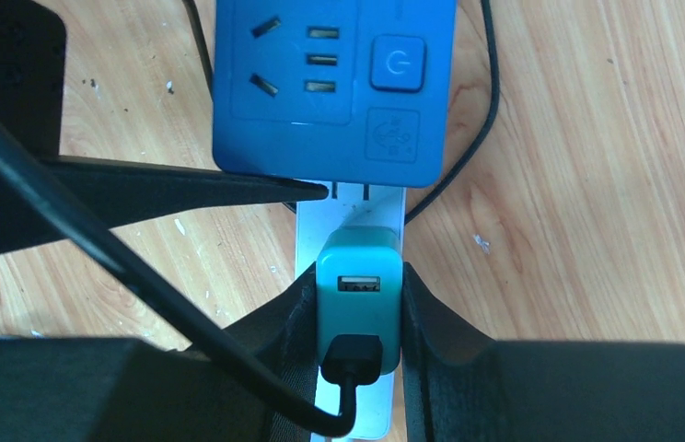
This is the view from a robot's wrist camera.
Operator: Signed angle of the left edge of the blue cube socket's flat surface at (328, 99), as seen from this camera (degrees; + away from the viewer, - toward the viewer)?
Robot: 10
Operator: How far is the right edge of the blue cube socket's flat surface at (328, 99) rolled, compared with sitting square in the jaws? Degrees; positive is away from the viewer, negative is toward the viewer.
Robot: -2
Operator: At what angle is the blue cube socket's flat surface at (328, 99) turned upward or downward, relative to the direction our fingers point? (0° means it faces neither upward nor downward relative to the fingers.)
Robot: Upward by 41°
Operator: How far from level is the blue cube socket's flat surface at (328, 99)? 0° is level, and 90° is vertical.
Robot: 5°
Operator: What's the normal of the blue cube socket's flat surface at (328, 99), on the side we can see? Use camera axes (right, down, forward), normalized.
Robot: x=-0.13, y=0.16, z=-0.98
